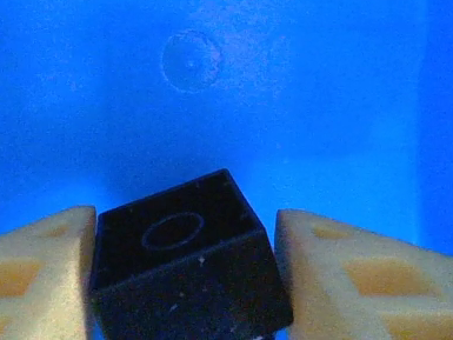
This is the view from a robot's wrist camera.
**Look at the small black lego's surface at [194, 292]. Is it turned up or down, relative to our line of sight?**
down

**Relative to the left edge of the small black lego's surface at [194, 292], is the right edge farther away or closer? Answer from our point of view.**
farther away

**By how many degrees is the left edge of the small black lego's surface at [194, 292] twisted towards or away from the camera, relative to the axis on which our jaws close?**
towards the camera by 11°

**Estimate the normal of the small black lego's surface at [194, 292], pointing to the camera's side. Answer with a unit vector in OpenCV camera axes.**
[0.28, 0.25, -0.93]

